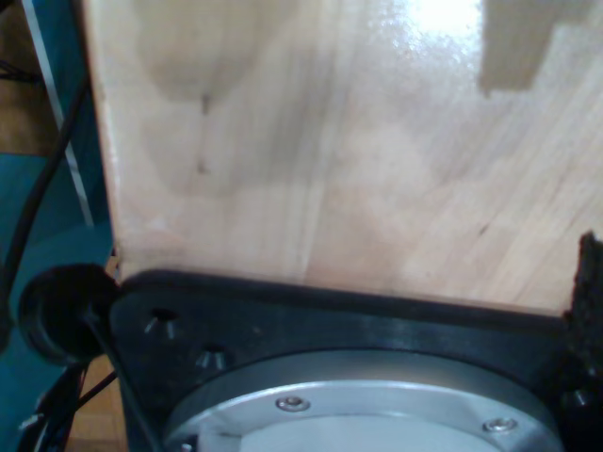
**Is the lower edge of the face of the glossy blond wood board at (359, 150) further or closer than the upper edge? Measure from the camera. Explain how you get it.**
Normal (right, down, forward): x=-0.03, y=0.68, z=-0.73
Result: further

